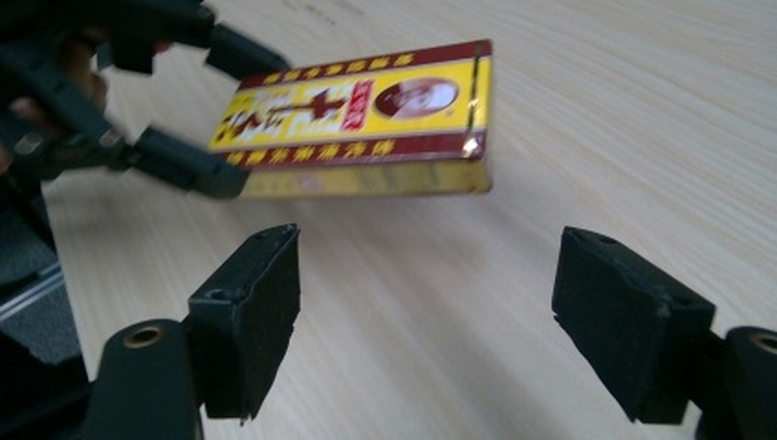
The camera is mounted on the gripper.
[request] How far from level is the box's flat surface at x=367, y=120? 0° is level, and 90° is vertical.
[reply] 8 deg
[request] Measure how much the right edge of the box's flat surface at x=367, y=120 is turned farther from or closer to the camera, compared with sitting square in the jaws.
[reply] 18 deg closer
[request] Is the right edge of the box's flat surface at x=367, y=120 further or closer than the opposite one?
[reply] Closer
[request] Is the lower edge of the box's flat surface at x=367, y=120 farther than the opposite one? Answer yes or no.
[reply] No
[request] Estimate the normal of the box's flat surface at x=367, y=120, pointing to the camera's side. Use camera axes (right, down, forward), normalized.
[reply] x=-0.30, y=-0.49, z=-0.82
